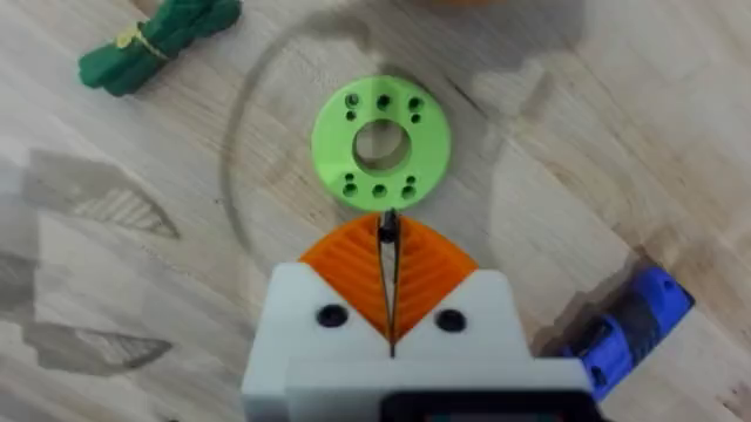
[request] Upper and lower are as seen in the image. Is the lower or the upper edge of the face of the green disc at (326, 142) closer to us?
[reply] Upper.
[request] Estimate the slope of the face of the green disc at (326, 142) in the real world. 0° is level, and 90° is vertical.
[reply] 0 deg.
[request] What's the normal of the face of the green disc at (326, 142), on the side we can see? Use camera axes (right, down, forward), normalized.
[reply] x=0.03, y=0.37, z=-0.93
